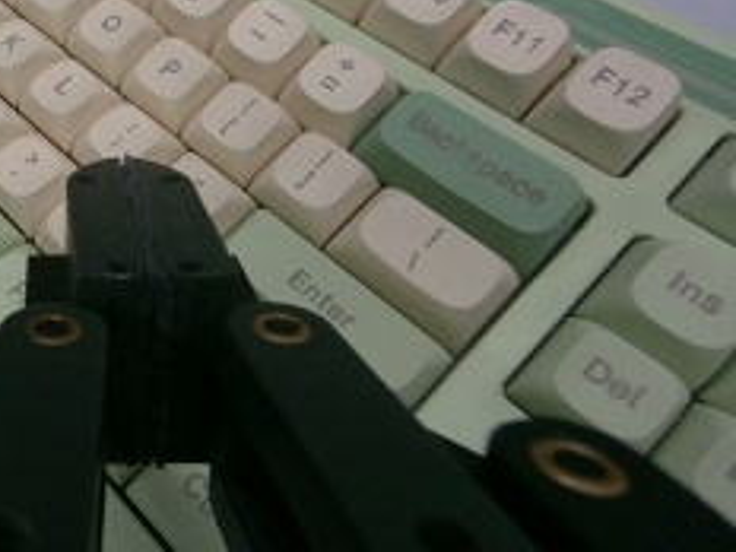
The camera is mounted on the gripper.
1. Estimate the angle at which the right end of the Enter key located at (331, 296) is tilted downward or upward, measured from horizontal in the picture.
downward by 37°
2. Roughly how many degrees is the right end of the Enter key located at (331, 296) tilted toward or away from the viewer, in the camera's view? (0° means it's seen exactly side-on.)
toward the viewer by 6°
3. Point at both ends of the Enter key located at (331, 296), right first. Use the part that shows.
(437, 377) and (236, 225)
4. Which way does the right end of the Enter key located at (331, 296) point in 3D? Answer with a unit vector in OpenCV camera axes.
x=0.79, y=0.60, z=-0.08
